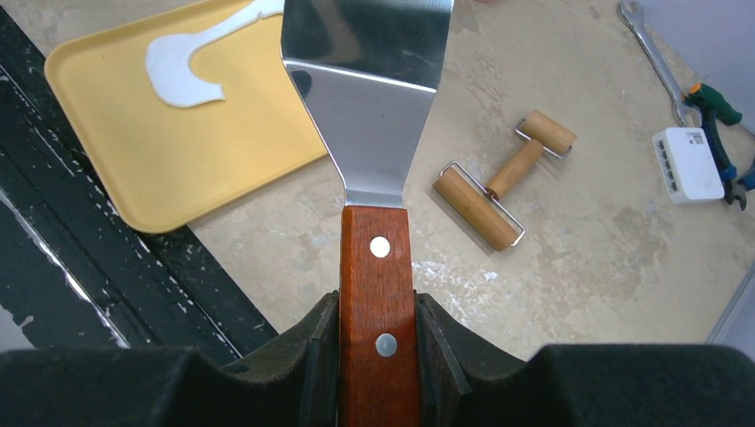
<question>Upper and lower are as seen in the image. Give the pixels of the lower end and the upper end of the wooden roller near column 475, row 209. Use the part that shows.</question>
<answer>column 509, row 246 and column 442, row 174</answer>
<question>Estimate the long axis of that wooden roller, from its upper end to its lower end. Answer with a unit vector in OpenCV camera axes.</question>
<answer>[0.67, 0.74, -0.06]</answer>
